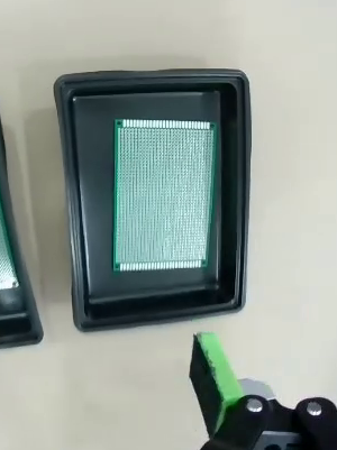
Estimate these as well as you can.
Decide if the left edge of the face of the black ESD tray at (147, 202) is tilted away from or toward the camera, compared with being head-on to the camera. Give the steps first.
Normal (right, down, forward): x=0.27, y=0.28, z=-0.92
Result: toward the camera
